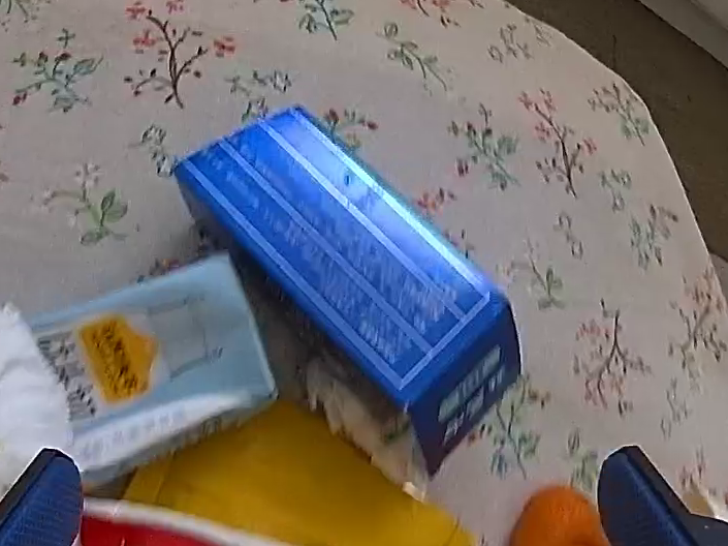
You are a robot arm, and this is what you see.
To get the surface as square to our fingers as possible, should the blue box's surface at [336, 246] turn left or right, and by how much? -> Turn it left by 13 degrees
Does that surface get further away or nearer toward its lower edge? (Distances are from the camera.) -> Nearer
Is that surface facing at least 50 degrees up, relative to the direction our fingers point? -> No
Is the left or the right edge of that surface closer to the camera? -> Left
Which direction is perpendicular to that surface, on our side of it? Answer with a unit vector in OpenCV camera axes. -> [0.22, -0.41, -0.88]
